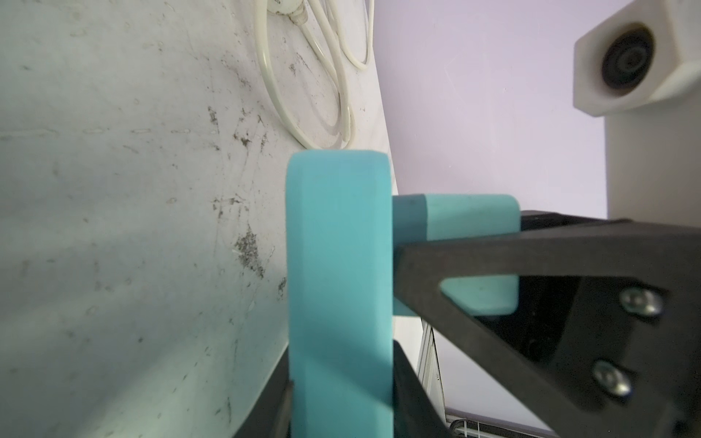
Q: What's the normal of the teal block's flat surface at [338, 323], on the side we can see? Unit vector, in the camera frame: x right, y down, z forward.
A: x=0.06, y=0.02, z=-1.00
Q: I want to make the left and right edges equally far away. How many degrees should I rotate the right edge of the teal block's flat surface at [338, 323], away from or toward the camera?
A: turn it 1° toward the camera
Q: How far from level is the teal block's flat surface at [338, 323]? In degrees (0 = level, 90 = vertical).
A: 61°
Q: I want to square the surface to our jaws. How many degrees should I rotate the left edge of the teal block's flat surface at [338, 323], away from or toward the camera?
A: turn it 1° away from the camera
